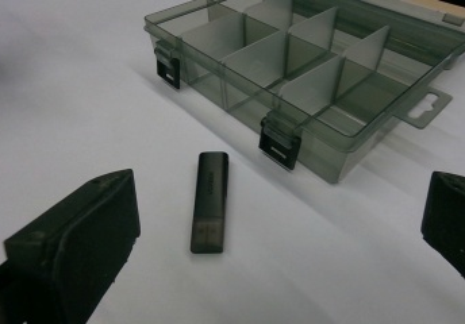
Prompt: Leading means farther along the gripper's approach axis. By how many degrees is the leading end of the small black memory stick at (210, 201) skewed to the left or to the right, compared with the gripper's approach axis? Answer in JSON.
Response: {"direction": "left", "degrees": 2}

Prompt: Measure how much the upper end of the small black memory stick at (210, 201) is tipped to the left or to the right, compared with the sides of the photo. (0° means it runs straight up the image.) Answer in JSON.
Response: {"direction": "right", "degrees": 4}

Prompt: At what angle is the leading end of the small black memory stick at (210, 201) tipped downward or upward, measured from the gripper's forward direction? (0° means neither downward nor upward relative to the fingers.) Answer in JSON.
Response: {"direction": "up", "degrees": 33}

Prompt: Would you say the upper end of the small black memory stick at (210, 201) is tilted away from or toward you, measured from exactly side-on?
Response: away

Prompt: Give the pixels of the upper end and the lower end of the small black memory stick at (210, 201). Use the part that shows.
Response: (213, 152) and (206, 253)

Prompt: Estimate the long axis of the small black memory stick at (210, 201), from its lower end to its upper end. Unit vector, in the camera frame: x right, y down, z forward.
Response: x=0.02, y=-0.78, z=0.63

